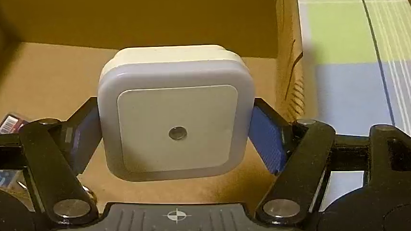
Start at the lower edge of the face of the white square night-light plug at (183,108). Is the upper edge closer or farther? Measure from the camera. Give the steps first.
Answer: Normal (right, down, forward): x=0.18, y=0.56, z=-0.81
Result: closer
